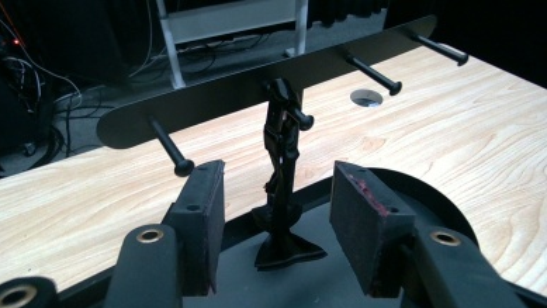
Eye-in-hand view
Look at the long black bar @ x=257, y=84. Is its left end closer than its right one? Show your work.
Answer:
Ends: left x=98, y=135; right x=436, y=28
Axis, right to left (right, down, forward): (-0.83, 0.35, -0.44)
Result: yes
